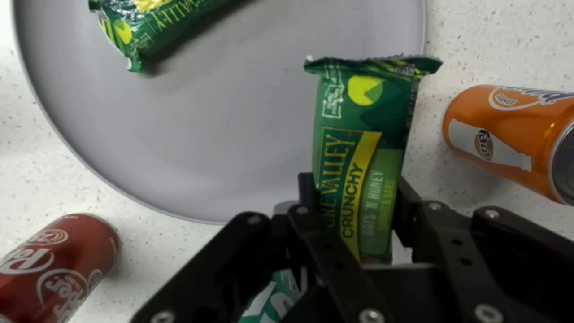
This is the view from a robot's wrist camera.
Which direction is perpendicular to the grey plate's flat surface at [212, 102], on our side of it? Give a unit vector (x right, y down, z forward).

[0.05, 0.26, -0.96]

